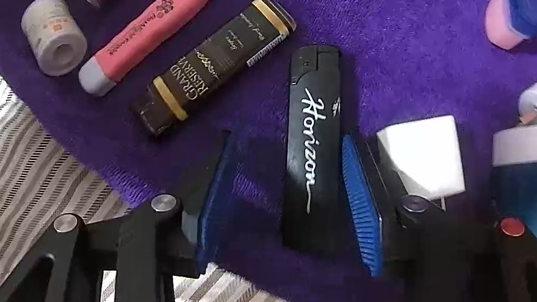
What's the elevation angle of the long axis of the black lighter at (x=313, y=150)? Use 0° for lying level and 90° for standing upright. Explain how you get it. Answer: Ends: upper (x=316, y=45); lower (x=308, y=254)
Axis, lower to upper (right, down, forward): (0.06, -1.00, 0.07)
Up: (-0.13, -0.08, -0.99)
Result: 0°
